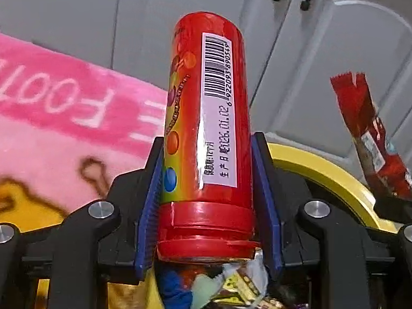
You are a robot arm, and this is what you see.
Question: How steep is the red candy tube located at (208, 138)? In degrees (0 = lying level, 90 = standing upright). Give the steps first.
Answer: Ends: lower (208, 263); upper (207, 12)
Axis, upper to lower (right, down, forward): x=0.00, y=0.94, z=-0.35
Up: x=0.23, y=-0.63, z=-0.74
Result: 19°.

